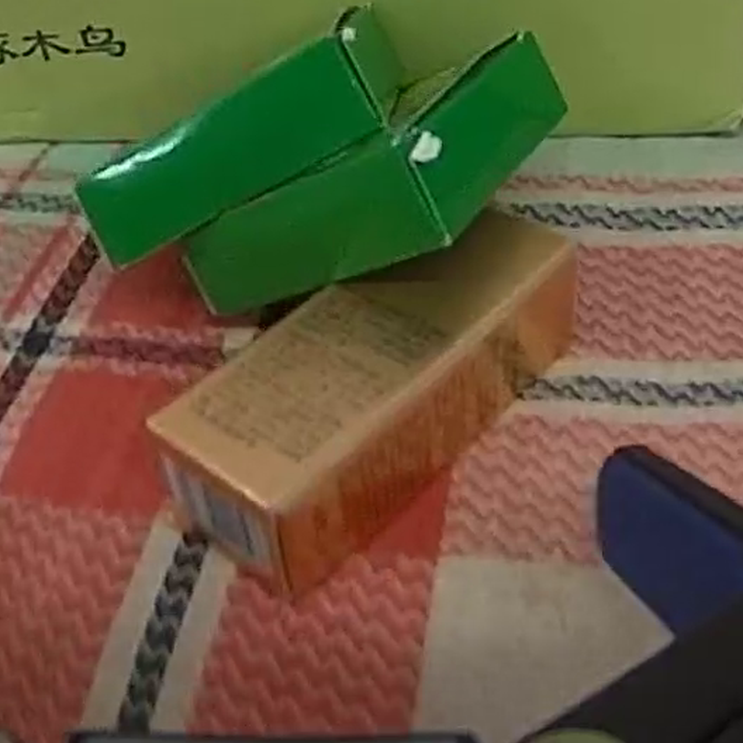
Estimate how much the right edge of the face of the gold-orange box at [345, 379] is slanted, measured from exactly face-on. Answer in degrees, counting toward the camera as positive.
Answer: 7
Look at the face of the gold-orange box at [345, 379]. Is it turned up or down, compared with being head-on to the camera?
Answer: Up.
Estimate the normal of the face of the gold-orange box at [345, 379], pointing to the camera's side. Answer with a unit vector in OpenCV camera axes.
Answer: x=-0.07, y=-0.72, z=-0.69
